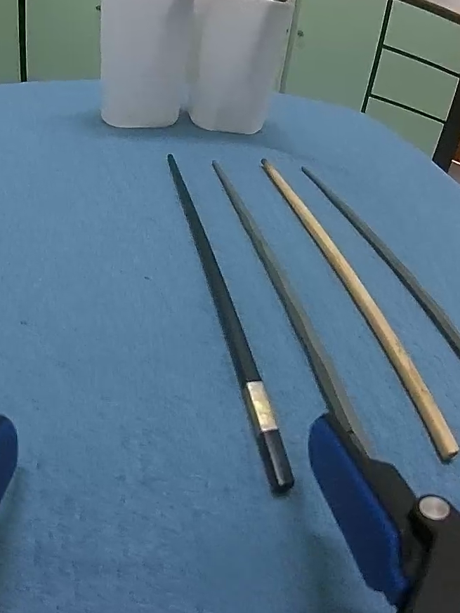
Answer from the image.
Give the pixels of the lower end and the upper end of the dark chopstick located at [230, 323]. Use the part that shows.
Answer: [284, 492] and [168, 155]
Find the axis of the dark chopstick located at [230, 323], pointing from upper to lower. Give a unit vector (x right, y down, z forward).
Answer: (0.25, 0.69, -0.68)
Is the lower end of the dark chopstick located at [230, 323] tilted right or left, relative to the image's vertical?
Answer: right
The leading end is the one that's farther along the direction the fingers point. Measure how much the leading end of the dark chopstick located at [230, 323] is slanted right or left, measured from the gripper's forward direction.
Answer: 9 deg left
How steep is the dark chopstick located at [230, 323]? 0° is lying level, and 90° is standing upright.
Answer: 1 deg
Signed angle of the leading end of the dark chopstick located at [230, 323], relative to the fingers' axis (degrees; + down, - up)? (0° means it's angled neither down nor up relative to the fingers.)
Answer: -29
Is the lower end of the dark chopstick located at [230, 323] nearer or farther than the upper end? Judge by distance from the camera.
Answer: nearer
